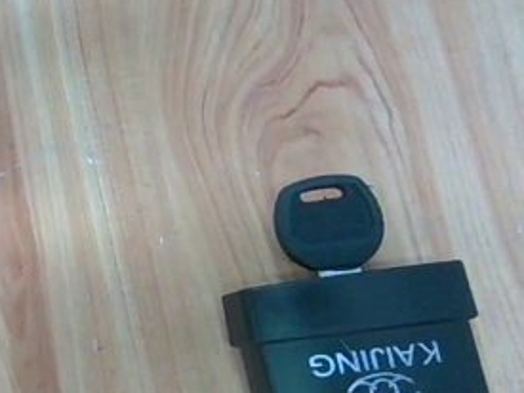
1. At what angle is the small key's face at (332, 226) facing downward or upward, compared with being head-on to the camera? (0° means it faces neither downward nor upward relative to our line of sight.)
15 degrees up
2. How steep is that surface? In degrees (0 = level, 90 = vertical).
1 degree
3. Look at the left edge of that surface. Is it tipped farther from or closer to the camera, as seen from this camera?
closer
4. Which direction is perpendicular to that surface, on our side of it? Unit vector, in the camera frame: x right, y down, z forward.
x=0.27, y=-0.28, z=-0.92
